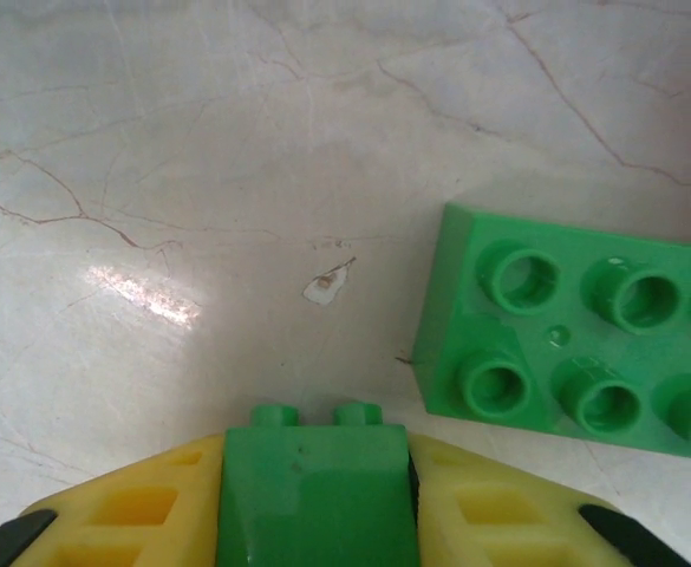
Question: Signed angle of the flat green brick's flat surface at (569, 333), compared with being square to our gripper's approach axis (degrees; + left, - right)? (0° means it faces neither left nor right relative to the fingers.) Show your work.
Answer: Normal (right, down, forward): (-0.04, 0.23, -0.97)
Fingers: (-0.07, -0.44, 0.90)
Result: 6

